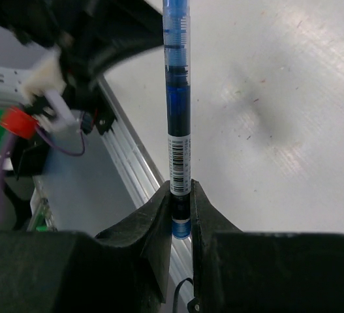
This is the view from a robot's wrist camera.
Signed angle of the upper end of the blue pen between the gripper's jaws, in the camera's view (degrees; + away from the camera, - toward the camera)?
-25
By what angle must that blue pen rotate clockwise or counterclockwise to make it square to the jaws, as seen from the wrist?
0 degrees
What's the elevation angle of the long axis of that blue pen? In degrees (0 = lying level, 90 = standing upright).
20 degrees
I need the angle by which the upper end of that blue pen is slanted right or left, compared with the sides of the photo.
left by 2 degrees
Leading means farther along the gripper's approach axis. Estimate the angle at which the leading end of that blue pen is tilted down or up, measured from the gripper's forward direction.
up by 67 degrees
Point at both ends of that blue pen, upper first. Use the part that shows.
174,0 and 182,238
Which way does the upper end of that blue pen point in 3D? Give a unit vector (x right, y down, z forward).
x=-0.04, y=-0.89, z=-0.45
